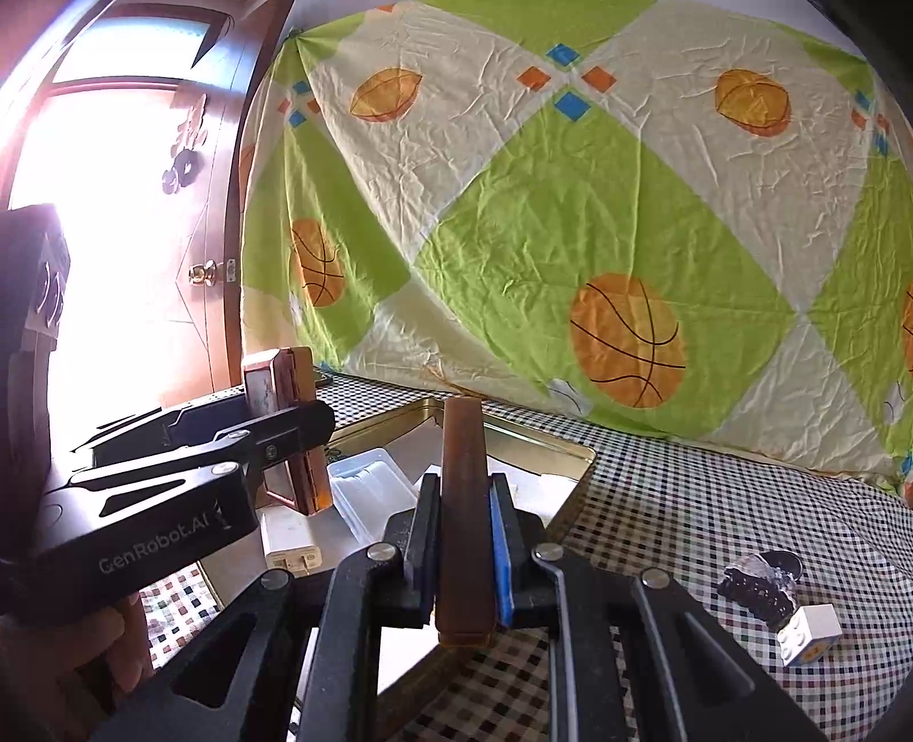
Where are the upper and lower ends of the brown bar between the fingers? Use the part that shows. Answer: (463, 397) and (467, 646)
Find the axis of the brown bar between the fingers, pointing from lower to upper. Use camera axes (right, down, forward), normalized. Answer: x=0.01, y=-0.58, z=0.82
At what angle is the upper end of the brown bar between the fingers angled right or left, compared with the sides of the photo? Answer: 1° left
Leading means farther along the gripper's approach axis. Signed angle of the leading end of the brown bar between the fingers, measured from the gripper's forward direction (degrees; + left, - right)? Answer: 0
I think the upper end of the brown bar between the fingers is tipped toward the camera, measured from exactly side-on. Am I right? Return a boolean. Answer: False
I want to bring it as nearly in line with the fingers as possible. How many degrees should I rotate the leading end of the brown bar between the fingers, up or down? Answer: Turn it 24° down
